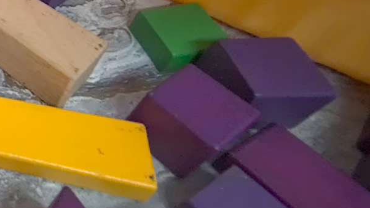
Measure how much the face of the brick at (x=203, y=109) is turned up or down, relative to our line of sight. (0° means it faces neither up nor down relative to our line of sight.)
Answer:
up by 32 degrees
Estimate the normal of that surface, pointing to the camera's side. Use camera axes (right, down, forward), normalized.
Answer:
(0.44, -0.48, -0.76)
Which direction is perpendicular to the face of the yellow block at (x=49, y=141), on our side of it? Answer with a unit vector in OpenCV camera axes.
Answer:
(0.44, -0.50, -0.75)
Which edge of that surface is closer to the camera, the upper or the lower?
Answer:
lower
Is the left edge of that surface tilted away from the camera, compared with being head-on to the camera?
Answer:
no
